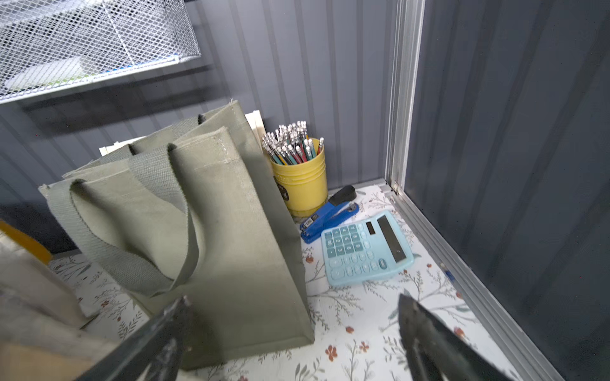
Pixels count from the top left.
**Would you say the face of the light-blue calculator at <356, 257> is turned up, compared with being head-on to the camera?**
Yes.

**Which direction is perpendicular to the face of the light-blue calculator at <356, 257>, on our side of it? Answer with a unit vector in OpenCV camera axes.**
x=-0.29, y=-0.75, z=-0.59

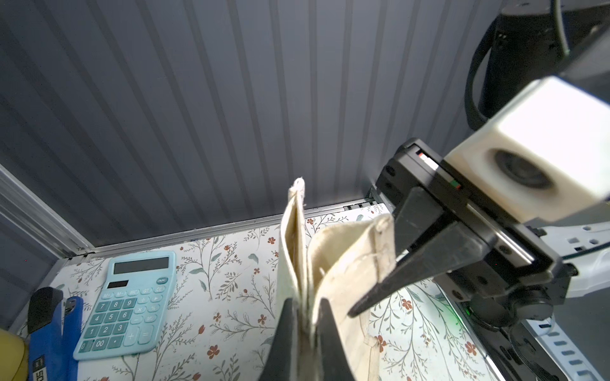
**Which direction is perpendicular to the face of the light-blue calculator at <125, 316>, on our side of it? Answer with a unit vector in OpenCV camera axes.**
x=-0.01, y=-0.66, z=-0.75

